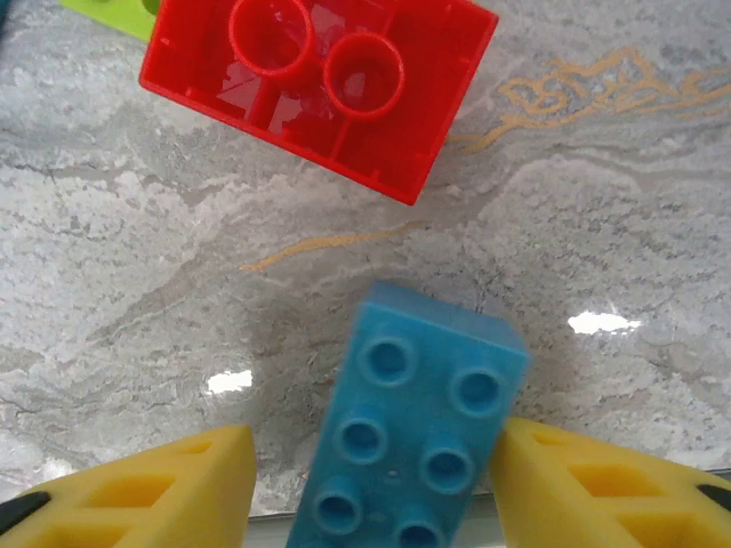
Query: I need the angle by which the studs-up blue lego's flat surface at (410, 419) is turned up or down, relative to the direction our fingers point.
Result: 12 deg up
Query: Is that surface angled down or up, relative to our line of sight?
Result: Down
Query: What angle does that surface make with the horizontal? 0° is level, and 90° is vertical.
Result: 3 deg
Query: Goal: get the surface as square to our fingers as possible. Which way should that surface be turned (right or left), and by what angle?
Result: Turn it 6 deg right
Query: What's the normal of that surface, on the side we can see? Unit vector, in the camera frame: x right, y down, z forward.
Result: x=-0.11, y=0.23, z=-0.97
